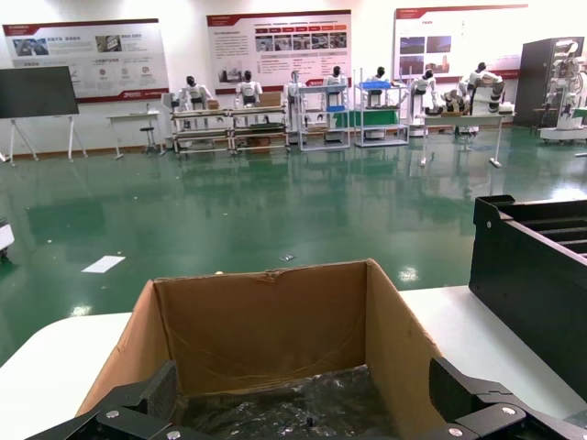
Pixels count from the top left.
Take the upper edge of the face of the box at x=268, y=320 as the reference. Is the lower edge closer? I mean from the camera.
No

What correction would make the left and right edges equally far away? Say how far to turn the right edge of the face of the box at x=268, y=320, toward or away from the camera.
Turn it 2° toward the camera

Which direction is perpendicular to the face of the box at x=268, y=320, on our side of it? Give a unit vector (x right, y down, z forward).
[0.09, 0.30, -0.95]

